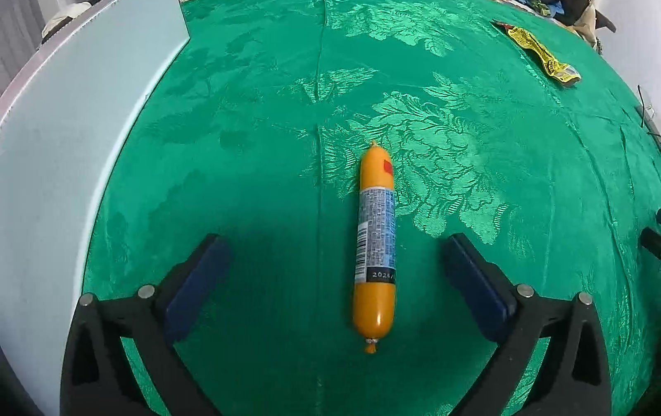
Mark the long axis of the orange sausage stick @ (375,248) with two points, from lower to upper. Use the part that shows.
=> (371,353) and (374,141)
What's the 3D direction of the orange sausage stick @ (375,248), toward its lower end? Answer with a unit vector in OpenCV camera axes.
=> [-0.07, 0.92, -0.38]
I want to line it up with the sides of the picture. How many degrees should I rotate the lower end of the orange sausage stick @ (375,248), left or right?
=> Turn it right by 1°.
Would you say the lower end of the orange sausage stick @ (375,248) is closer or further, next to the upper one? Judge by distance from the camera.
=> Closer.
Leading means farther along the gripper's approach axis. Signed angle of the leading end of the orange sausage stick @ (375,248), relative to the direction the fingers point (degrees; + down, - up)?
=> -42
